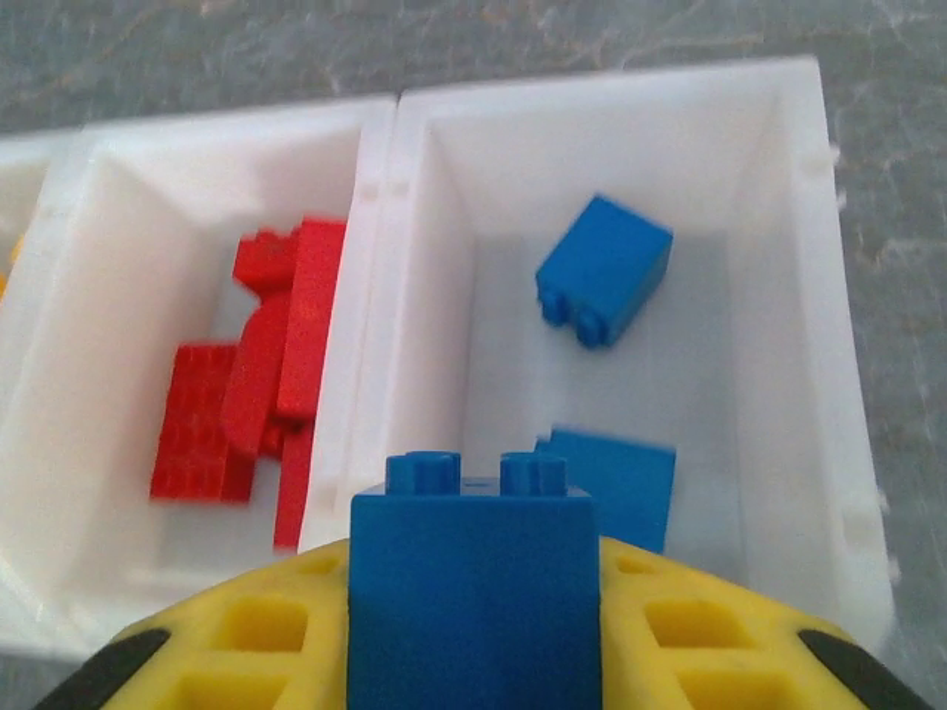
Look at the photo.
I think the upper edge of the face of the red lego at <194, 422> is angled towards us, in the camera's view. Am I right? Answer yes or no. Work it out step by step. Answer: Normal (right, down, forward): x=-0.23, y=-0.27, z=-0.93
Result: no
